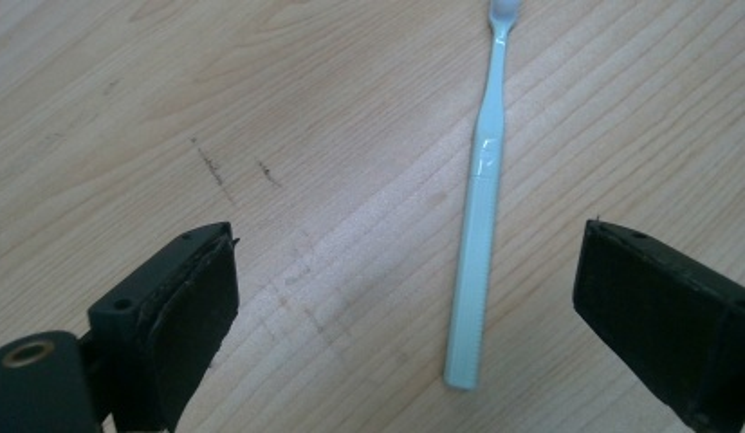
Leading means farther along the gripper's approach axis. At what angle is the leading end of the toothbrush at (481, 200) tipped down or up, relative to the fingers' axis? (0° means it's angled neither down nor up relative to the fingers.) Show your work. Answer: Ends: upper (503, 0); lower (459, 388)
Axis, lower to upper (right, down, forward): (0.16, -0.97, 0.19)
Fingers: (-0.02, -0.32, 0.95)
Result: 61° up
